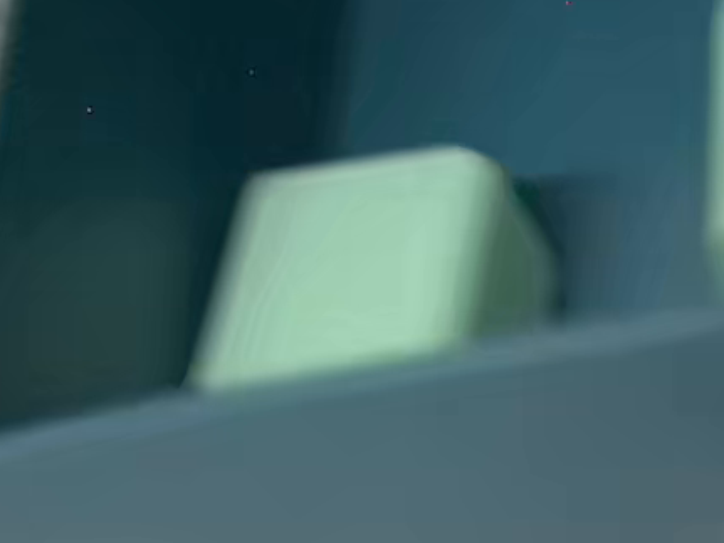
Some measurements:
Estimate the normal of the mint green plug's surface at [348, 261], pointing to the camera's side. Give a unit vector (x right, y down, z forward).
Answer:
[-0.50, -0.61, -0.62]
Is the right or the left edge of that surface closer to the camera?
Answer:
The right edge.
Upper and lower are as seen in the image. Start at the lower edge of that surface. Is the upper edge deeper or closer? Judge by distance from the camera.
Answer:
Deeper.
